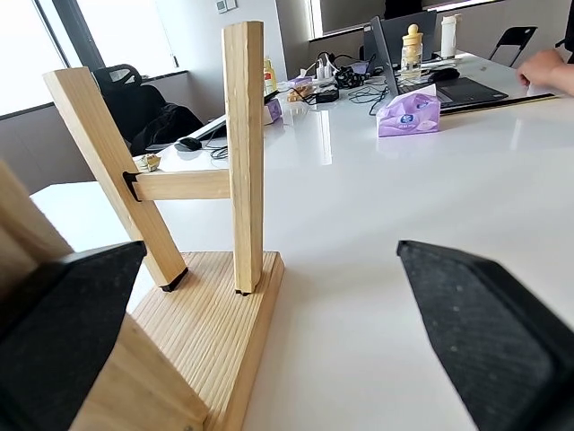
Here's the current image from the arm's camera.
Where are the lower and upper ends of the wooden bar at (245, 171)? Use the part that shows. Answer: (249, 292) and (239, 21)
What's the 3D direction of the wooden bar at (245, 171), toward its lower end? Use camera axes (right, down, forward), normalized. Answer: x=-0.03, y=0.92, z=0.39
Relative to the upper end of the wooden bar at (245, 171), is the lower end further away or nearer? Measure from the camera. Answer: further away
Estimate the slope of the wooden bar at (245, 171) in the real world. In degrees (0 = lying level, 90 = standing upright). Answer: 76°
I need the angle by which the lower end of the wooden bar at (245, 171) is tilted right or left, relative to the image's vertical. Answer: 2° right
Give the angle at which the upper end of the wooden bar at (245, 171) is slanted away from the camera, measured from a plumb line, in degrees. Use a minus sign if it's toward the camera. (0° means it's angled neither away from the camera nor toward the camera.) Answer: 5
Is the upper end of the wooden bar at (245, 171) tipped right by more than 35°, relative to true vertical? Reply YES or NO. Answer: NO
